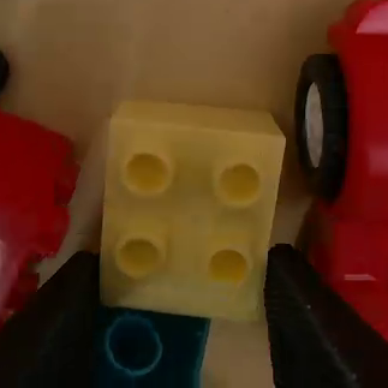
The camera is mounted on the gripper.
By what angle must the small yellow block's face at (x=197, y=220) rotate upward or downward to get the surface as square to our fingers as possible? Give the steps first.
Normal (right, down, forward): x=-0.01, y=0.27, z=-0.96
Fingers: x=-0.02, y=-0.60, z=0.80
Result: turn it 21 degrees downward
